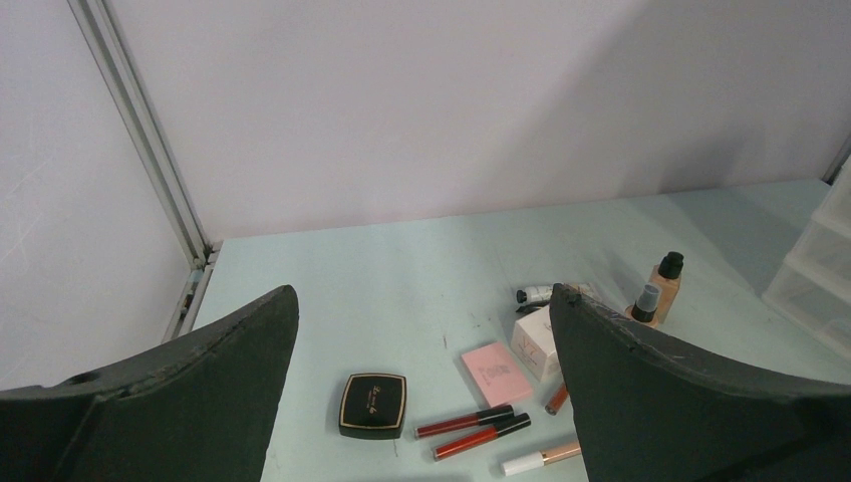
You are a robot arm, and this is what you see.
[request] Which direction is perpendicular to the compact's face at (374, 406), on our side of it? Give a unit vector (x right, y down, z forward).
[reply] (0.00, -0.79, -0.62)
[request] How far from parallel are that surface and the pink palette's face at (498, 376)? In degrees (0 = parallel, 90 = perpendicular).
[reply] 2 degrees
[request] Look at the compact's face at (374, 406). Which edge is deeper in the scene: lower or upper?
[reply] Upper
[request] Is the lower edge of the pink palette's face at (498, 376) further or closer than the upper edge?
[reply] Closer
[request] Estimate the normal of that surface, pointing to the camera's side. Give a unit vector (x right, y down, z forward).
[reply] (-0.03, -0.78, -0.63)
